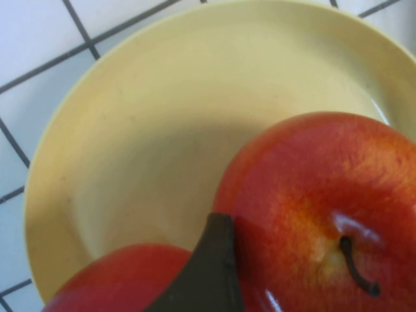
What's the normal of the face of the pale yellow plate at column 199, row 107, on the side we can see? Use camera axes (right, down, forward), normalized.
x=0.08, y=0.29, z=-0.95
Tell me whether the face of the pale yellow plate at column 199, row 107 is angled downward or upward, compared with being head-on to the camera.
Down
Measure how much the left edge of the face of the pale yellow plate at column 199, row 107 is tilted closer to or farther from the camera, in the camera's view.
3 deg closer
